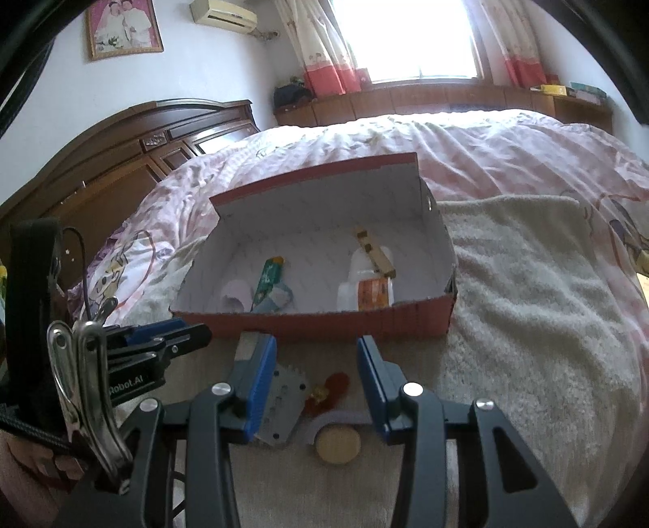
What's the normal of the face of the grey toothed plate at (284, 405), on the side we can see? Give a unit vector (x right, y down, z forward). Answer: (0.12, -0.59, -0.80)
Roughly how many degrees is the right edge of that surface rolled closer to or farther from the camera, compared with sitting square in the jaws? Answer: 5 deg farther
